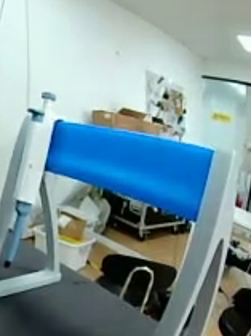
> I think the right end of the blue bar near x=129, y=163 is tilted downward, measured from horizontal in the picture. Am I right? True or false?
True
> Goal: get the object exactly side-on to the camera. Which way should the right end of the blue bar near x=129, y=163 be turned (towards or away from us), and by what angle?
Turn it 34 degrees away from us
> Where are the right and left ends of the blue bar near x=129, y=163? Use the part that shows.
x=207, y=187 and x=49, y=146
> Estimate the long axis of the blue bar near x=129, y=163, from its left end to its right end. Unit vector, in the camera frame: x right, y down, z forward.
(0.82, 0.18, -0.54)
